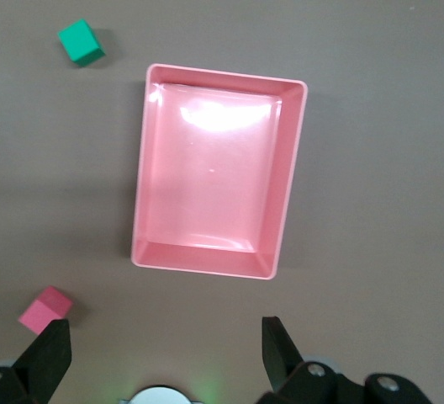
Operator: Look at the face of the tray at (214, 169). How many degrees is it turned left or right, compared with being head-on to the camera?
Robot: 4° right
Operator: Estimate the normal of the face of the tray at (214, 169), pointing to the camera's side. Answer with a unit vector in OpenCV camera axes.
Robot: (0.09, 0.20, -0.97)
